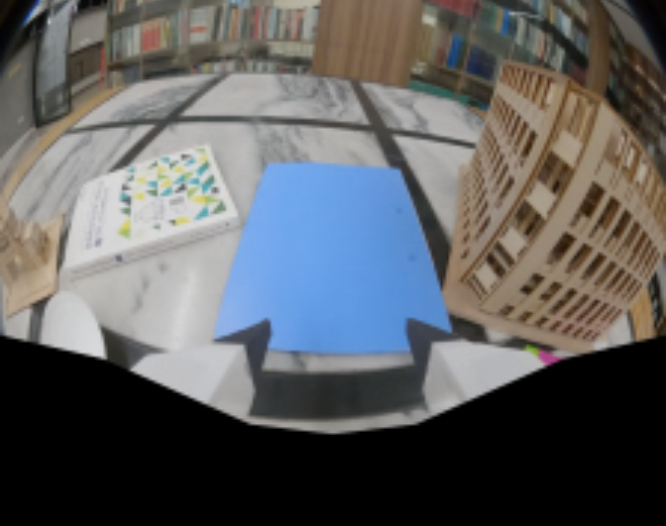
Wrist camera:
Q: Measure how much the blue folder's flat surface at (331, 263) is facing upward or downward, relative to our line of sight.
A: upward by 38°
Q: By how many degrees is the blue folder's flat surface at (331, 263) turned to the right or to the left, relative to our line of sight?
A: to the right by 8°
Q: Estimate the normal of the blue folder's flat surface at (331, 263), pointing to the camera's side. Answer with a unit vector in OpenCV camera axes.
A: [0.12, -0.61, -0.79]
